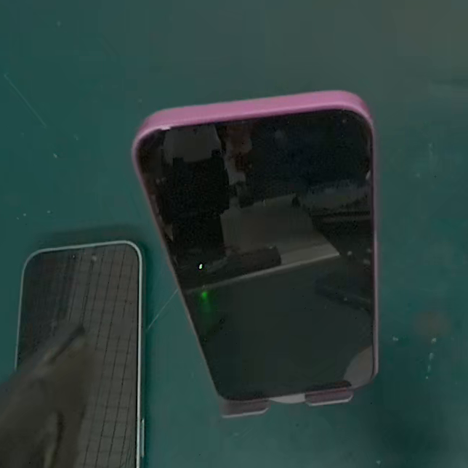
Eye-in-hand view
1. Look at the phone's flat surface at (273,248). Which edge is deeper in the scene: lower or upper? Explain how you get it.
Normal (right, down, forward): (-0.05, 0.76, -0.65)
Result: The lower edge.
